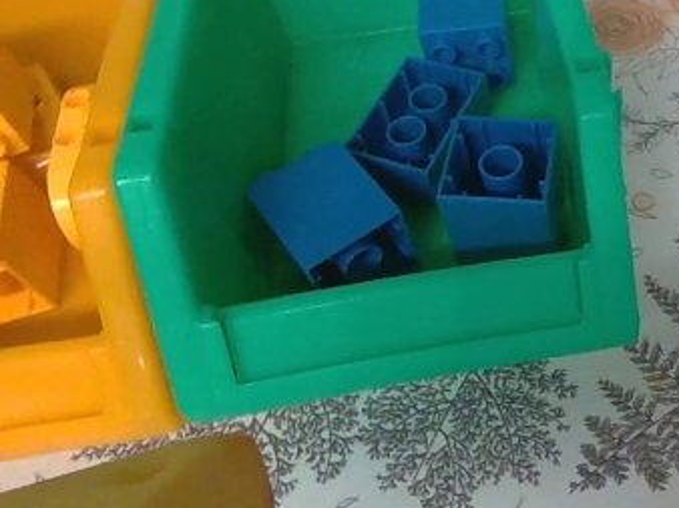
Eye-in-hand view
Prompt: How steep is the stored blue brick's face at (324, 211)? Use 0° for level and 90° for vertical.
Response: 0°

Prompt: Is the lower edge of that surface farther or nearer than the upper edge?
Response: nearer

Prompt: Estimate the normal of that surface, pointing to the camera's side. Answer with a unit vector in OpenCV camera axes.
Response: [-0.29, -0.52, -0.80]

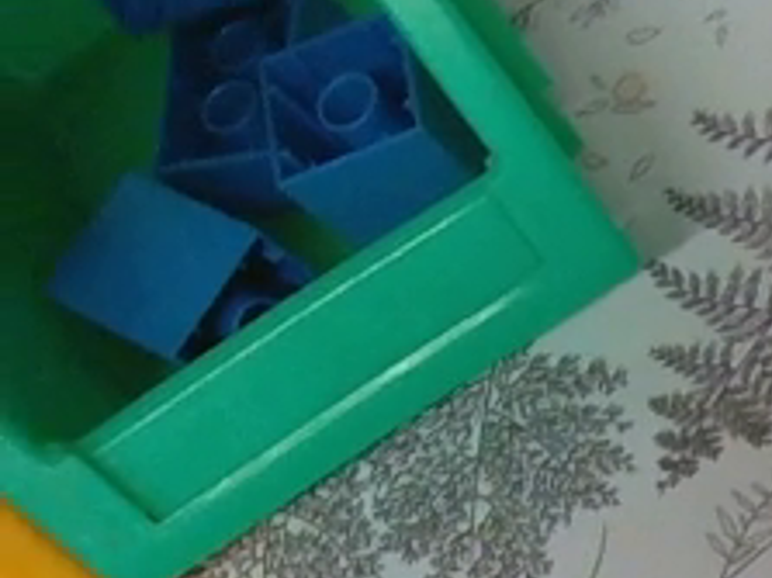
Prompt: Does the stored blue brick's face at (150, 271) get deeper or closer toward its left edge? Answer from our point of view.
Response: deeper

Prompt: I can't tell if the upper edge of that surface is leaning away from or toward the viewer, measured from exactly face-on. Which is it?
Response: away

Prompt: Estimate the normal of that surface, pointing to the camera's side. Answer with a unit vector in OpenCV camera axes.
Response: [-0.57, -0.46, -0.68]

